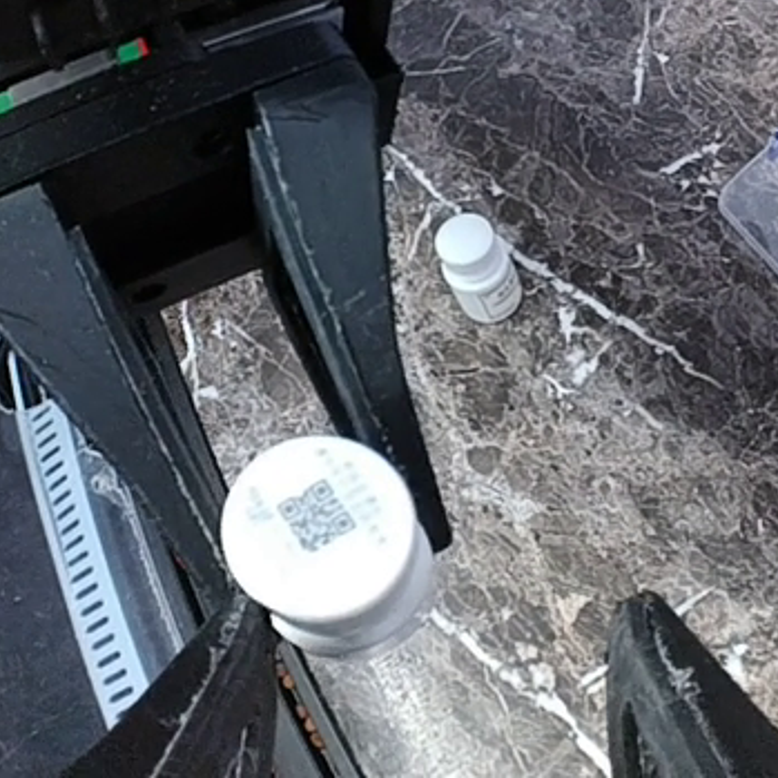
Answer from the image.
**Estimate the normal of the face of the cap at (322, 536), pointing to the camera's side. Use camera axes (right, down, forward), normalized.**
[-0.02, -0.42, -0.91]

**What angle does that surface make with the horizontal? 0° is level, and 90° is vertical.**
18°

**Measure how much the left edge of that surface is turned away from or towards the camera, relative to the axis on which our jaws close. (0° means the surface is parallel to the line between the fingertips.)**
Towards the camera by 2°

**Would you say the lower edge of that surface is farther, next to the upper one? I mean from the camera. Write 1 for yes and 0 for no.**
0

